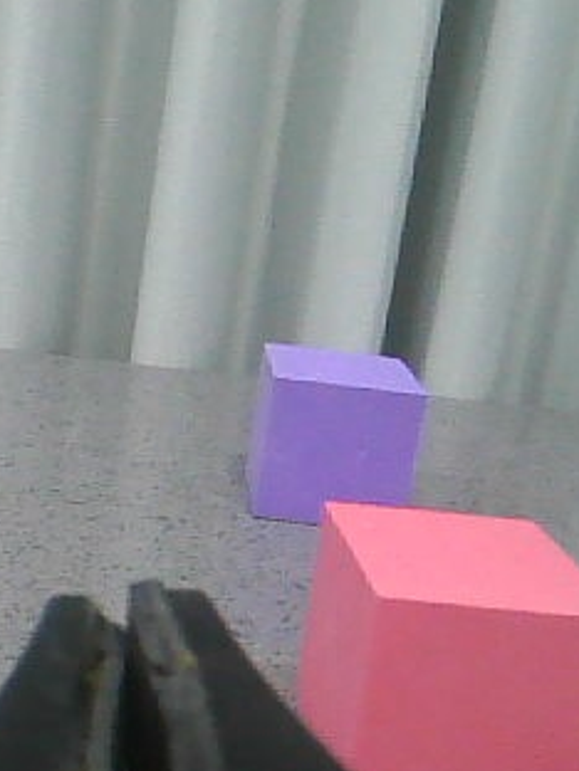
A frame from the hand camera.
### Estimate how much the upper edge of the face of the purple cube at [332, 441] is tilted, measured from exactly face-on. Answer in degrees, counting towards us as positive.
18

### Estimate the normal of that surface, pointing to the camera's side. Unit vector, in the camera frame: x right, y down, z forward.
[0.09, 0.27, -0.96]

